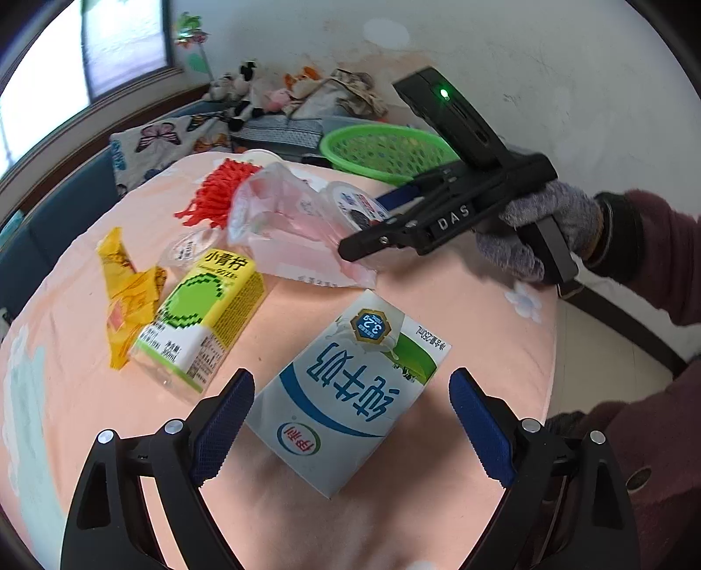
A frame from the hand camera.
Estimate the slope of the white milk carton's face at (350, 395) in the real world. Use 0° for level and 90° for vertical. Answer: 3°
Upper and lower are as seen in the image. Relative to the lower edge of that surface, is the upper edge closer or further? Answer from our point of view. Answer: Further
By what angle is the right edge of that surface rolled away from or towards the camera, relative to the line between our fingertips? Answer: 1° away from the camera
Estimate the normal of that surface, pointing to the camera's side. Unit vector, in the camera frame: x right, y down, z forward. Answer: x=0.03, y=-0.64, z=-0.77
